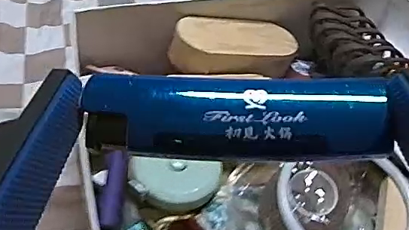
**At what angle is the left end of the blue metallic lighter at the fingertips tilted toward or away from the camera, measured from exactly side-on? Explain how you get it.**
Ends: left column 80, row 112; right column 393, row 115
Axis, right to left (right, down, forward): (-0.99, -0.02, 0.11)
Result: 3° away from the camera

